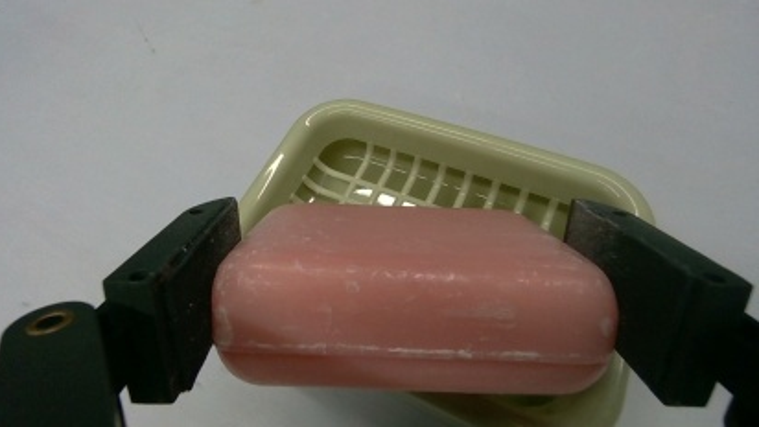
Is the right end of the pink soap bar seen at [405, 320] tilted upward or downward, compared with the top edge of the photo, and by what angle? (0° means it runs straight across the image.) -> 2 degrees down.
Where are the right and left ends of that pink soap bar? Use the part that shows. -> [619, 329] and [210, 311]
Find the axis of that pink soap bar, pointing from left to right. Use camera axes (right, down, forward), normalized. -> [1.00, 0.04, 0.03]
